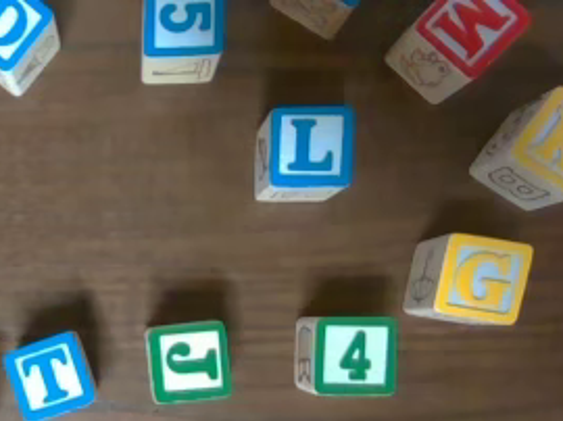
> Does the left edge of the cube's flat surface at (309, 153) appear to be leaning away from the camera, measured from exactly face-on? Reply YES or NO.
NO
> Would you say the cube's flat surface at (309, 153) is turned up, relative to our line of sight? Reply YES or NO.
YES
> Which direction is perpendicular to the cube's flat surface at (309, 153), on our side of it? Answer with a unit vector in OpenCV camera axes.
(0.22, -0.15, -0.96)
